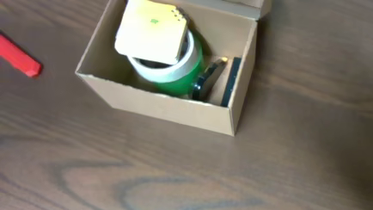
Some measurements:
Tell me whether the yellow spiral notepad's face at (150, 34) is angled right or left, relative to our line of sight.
left
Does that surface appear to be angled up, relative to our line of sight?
yes
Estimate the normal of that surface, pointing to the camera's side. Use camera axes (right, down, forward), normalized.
[-0.19, -0.35, -0.92]
